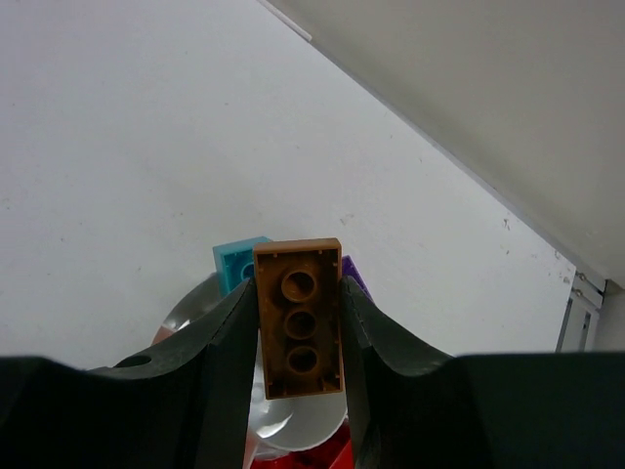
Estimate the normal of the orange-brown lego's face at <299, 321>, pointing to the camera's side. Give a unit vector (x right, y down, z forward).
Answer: [0.14, 0.14, -0.98]
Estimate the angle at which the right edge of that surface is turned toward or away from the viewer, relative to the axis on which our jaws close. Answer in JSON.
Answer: {"direction": "away", "degrees": 9}
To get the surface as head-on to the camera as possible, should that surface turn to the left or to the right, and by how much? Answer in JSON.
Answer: {"turn": "left", "degrees": 6}
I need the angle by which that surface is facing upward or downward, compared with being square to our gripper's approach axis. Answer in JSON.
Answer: {"direction": "up", "degrees": 41}
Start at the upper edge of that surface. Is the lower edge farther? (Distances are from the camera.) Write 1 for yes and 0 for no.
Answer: 1
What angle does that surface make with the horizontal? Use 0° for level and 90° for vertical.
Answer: 36°
